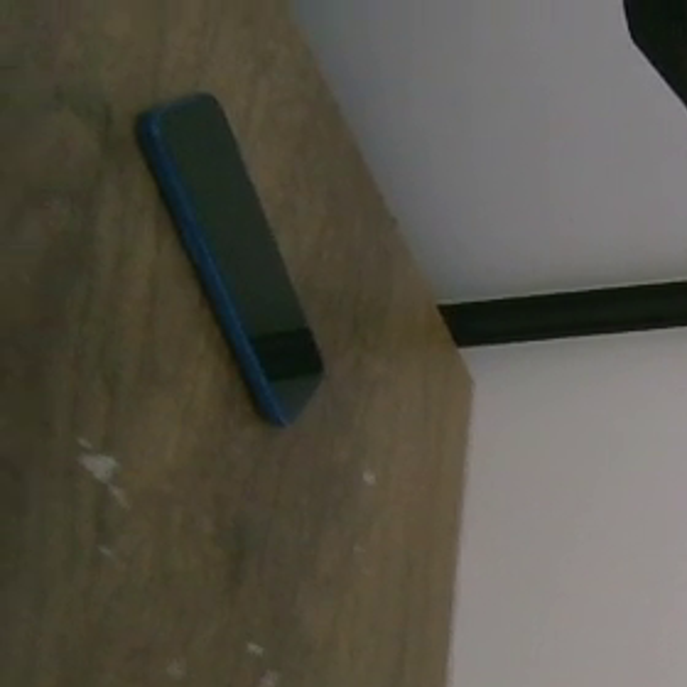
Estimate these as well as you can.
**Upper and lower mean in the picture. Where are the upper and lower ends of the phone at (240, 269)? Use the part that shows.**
(170, 97) and (301, 420)

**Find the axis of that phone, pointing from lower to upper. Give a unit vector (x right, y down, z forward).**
x=-0.27, y=-0.92, z=-0.29

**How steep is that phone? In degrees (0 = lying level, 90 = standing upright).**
1 deg

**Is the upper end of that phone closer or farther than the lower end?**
closer

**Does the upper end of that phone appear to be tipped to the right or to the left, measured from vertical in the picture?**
to the left

